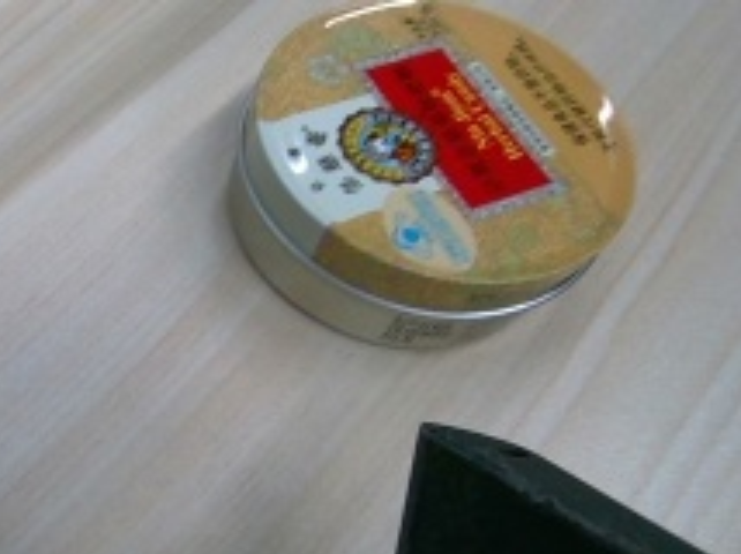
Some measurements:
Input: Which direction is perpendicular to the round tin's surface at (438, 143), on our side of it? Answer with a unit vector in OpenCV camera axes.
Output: x=0.37, y=-0.54, z=-0.76
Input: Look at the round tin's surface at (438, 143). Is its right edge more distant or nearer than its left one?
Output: more distant
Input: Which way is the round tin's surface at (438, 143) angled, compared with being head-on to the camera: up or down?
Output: up
